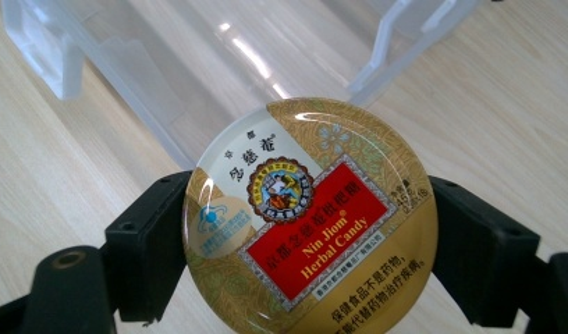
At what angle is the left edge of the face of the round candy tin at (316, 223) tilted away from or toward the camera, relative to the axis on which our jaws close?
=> 2 degrees away
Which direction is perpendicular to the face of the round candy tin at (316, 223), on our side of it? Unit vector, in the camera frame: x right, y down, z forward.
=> [0.01, -0.11, -0.99]
